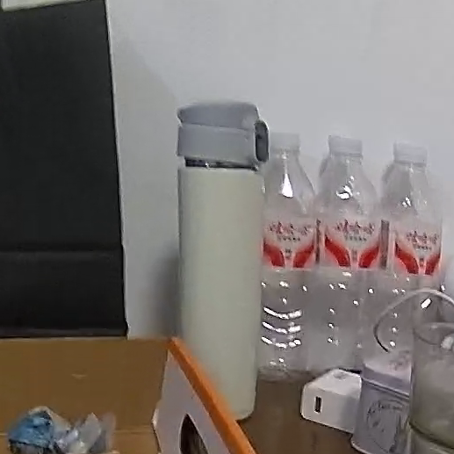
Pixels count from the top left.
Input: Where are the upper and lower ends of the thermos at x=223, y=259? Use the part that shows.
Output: x=211, y=101 and x=225, y=418
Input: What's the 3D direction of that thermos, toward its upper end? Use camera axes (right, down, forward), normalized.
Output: [-0.03, -0.99, -0.10]
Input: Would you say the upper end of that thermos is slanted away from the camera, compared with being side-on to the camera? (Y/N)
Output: N
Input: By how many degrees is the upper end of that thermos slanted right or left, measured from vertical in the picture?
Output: 3 degrees left
